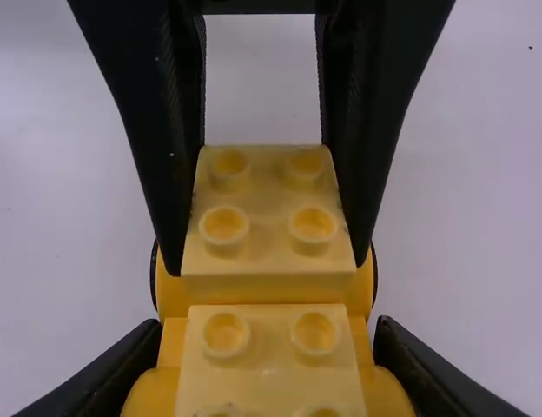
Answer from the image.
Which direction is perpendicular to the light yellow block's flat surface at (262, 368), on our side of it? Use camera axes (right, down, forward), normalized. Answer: (0.00, -0.64, -0.77)
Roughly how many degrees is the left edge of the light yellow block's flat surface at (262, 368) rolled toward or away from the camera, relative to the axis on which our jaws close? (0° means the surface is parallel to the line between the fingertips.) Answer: 0 degrees
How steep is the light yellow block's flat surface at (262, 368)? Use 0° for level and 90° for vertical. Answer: 3 degrees
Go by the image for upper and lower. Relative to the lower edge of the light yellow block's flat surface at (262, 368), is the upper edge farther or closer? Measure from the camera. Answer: farther
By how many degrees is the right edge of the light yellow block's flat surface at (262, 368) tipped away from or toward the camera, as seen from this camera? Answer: toward by 1 degree
